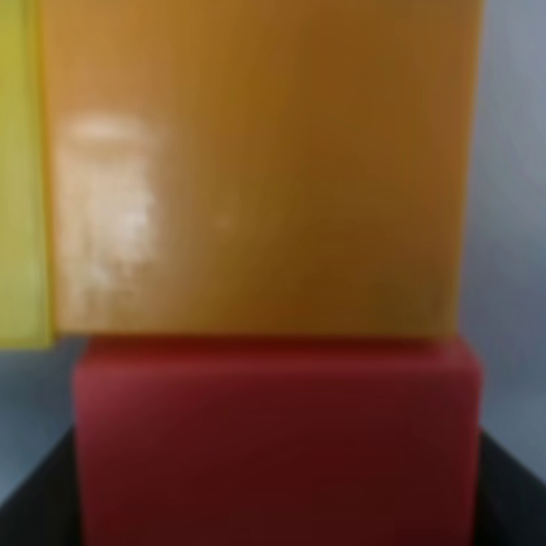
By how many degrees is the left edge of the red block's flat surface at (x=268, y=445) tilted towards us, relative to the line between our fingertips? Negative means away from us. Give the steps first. Normal (right, down, forward): x=0.04, y=0.30, z=-0.95
Line between the fingertips: x=1.00, y=0.00, z=0.09
Result: -2
